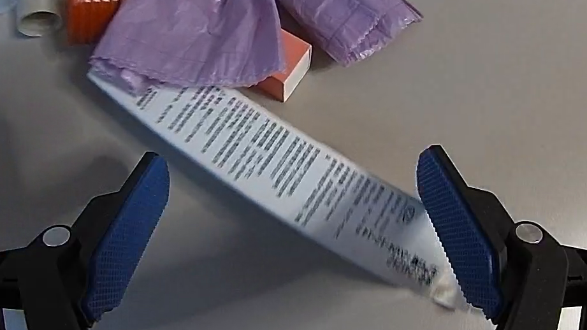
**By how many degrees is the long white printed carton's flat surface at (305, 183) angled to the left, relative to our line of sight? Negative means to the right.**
-3

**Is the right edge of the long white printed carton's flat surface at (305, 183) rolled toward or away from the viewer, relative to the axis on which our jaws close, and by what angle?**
Away from the viewer by 1 deg.

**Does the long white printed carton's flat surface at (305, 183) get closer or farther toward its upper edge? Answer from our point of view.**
Farther.

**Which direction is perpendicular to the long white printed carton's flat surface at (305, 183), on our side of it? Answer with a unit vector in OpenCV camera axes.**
[0.03, -0.23, -0.97]

